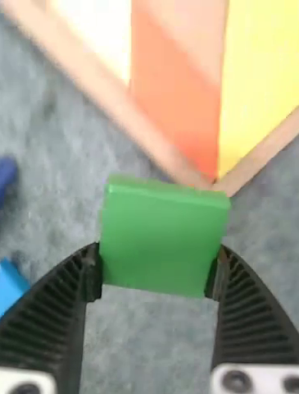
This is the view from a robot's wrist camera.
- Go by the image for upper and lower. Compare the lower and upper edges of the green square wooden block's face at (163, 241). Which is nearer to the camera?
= The upper edge
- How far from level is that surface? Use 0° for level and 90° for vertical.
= 7 deg
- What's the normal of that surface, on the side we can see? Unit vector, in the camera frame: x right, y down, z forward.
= x=-0.02, y=0.37, z=-0.93
